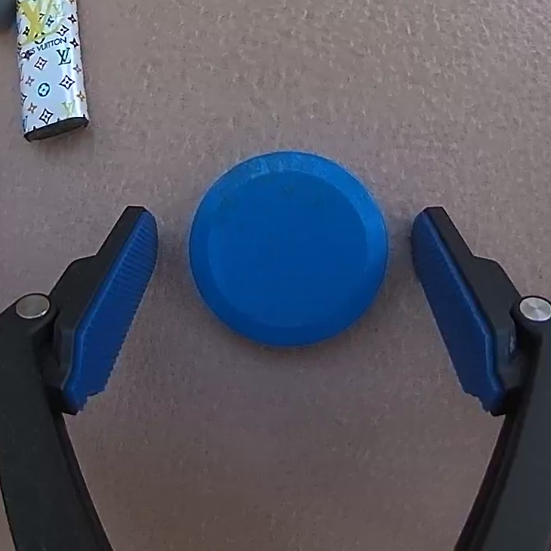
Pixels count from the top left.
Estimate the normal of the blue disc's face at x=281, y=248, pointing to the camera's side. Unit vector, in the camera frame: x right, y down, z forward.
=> x=-0.07, y=0.13, z=-0.99
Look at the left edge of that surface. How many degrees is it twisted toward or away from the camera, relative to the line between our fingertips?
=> 3 deg away from the camera
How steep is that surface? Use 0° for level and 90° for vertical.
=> 3 deg
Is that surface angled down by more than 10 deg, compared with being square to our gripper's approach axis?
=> no
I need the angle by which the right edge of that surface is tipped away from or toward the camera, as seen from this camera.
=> 3 deg toward the camera
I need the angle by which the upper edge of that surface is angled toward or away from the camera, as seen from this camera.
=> 4 deg toward the camera
